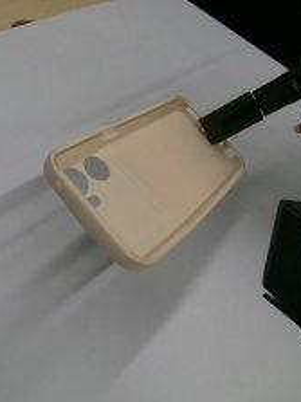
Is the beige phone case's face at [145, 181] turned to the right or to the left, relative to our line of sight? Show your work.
Normal (right, down, forward): [0.58, -0.52, -0.62]
Result: to the right
